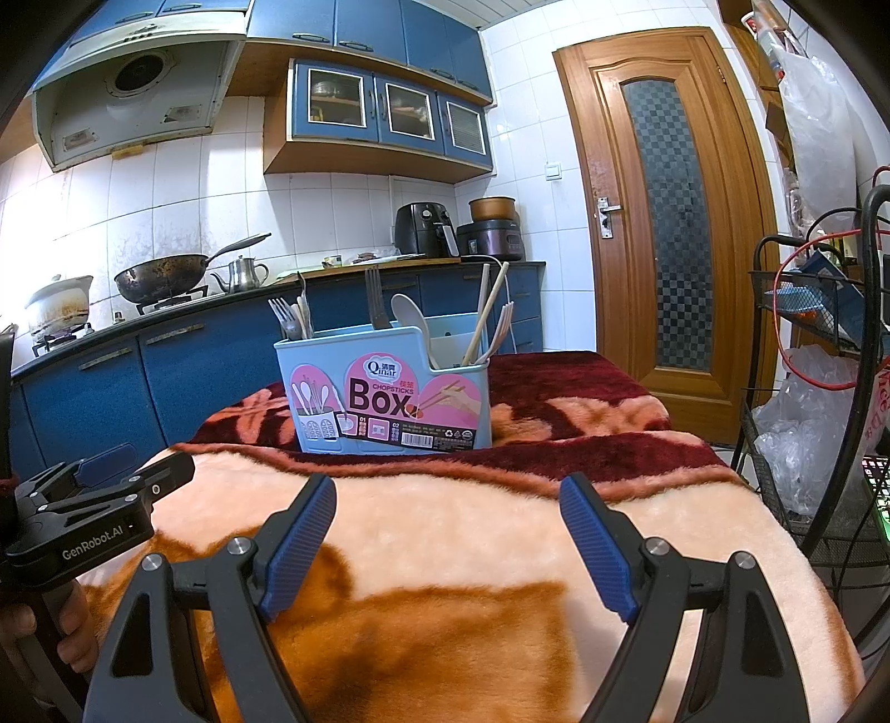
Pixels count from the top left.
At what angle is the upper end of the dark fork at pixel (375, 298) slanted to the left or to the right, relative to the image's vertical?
Left by 8°.
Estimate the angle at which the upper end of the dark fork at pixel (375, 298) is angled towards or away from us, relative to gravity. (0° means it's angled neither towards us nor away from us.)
Towards by 7°.
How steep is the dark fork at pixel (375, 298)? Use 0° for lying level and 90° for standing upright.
83°.
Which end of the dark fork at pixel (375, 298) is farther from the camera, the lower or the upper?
Lower.
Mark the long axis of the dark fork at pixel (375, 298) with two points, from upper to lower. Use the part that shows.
(370, 265) and (380, 330)
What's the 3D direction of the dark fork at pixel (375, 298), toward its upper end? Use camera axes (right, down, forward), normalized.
(-0.10, -0.93, -0.35)
